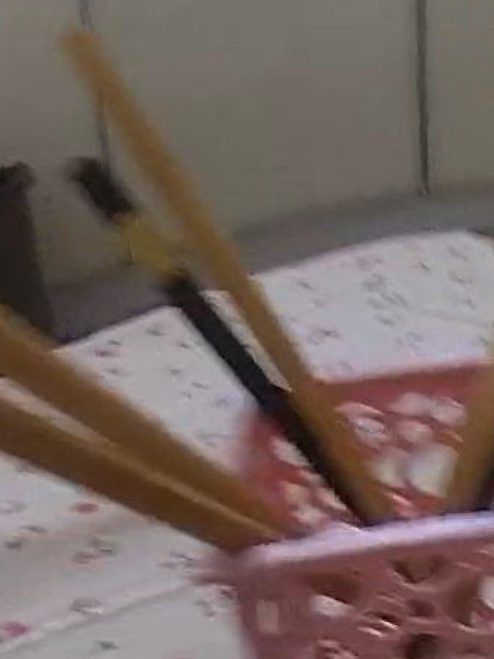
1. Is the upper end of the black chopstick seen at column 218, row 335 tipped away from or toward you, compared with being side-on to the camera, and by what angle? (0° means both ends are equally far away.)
6 degrees away from me.
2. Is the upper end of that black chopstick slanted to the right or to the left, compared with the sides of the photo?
To the left.
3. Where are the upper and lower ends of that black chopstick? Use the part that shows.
column 77, row 158 and column 365, row 516
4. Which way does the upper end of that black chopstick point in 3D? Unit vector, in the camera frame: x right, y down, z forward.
(-0.62, -0.78, 0.08)
